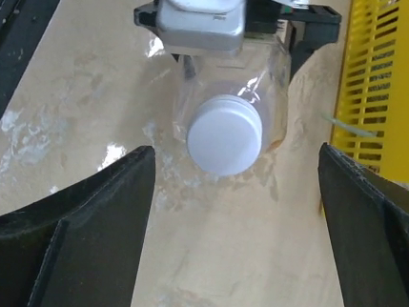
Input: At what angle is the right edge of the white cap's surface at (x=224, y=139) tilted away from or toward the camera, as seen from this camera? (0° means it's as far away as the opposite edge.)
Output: toward by 4°
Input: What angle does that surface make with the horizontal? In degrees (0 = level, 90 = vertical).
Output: 38°
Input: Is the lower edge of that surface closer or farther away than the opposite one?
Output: farther away
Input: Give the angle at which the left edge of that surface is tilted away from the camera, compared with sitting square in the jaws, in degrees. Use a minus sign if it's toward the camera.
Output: 1
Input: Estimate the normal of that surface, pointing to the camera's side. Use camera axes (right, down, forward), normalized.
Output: (-0.11, 0.43, -0.90)
